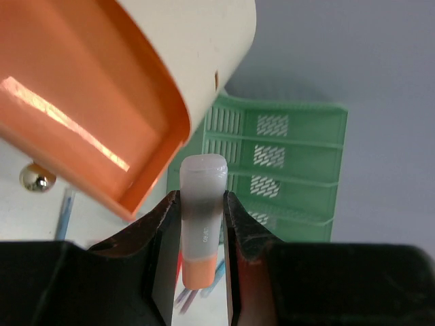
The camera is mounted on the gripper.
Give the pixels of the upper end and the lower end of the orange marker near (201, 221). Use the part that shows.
(204, 153) and (197, 295)
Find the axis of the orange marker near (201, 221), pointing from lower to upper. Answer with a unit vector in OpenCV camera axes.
x=0.07, y=-0.84, z=-0.54
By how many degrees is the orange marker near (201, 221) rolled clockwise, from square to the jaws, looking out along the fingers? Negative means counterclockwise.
4
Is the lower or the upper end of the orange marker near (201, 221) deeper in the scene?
the lower end
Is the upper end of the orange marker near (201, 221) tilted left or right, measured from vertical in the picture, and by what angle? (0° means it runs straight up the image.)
right by 3 degrees
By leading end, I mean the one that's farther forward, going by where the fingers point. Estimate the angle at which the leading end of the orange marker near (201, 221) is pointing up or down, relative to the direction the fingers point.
up by 73 degrees
